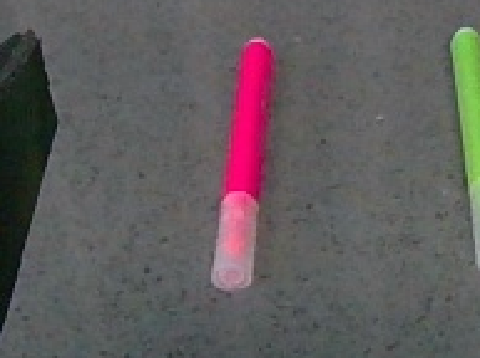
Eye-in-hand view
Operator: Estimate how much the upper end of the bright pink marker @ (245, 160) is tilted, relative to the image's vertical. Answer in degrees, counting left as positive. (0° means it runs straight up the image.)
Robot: -7
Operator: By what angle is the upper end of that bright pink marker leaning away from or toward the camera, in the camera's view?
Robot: 42° away from the camera.
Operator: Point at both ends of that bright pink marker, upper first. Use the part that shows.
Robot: (260, 38) and (229, 290)
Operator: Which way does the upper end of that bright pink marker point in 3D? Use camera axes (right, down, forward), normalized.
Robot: x=0.09, y=-0.76, z=0.64
